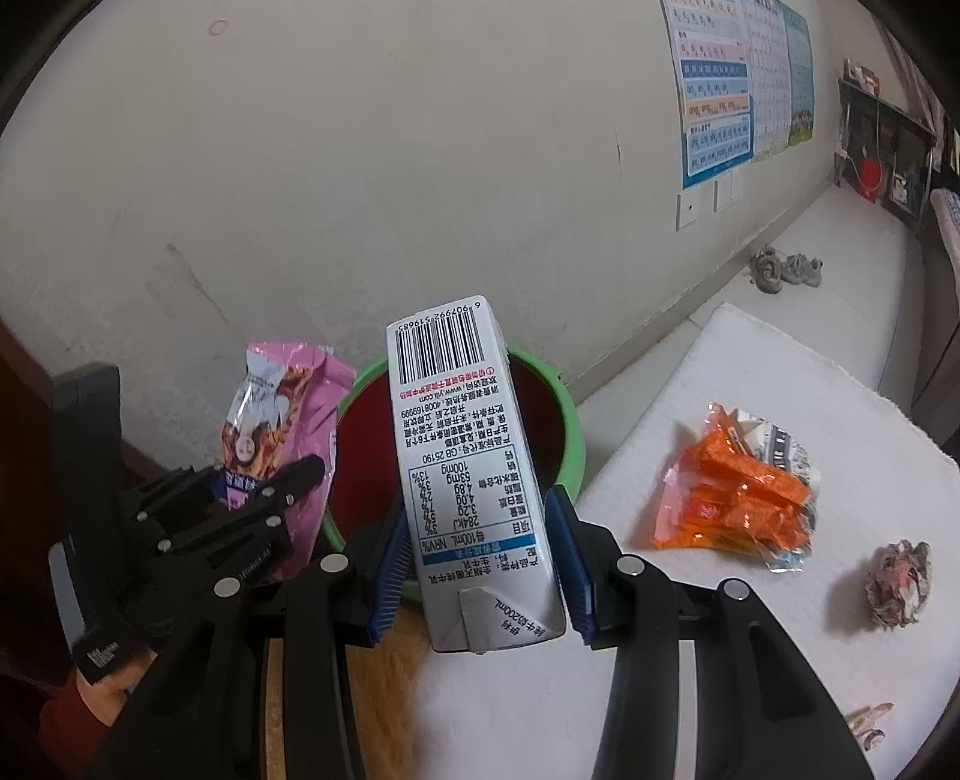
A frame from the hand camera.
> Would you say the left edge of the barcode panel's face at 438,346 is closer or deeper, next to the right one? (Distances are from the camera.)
deeper
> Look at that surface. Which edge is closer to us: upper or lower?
lower
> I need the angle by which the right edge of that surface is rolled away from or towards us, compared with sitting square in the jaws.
12 deg towards
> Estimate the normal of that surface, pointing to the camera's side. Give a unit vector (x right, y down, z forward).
x=-0.21, y=-0.41, z=-0.89
